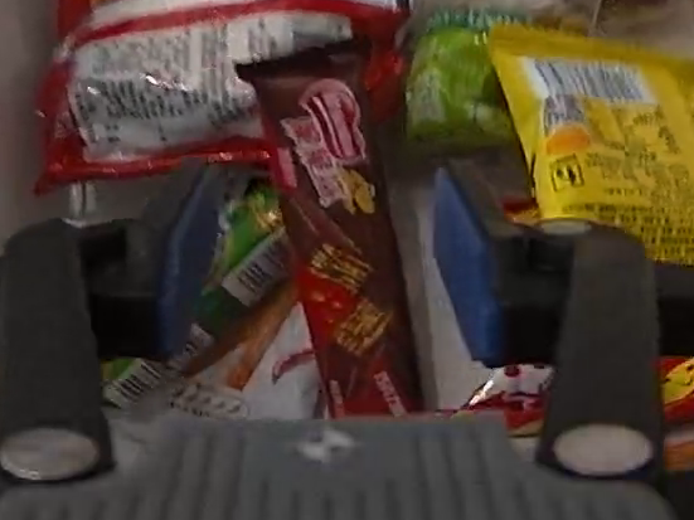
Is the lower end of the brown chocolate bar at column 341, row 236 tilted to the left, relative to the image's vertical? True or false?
False
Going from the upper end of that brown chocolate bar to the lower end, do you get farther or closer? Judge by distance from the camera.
Farther
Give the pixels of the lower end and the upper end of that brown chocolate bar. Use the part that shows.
column 375, row 420 and column 307, row 51
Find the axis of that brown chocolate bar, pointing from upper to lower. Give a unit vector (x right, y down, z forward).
[0.18, 0.97, 0.18]
